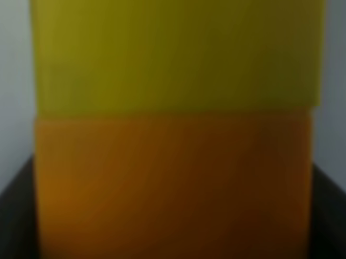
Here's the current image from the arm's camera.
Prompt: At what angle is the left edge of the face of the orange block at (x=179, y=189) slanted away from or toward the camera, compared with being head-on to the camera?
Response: 5 degrees toward

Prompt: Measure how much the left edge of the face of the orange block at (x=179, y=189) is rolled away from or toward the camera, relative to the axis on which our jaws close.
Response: 1 degree away

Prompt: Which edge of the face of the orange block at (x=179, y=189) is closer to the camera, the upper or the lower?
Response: upper

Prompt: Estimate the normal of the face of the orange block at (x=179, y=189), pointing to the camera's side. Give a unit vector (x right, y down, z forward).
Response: x=0.07, y=0.39, z=-0.92

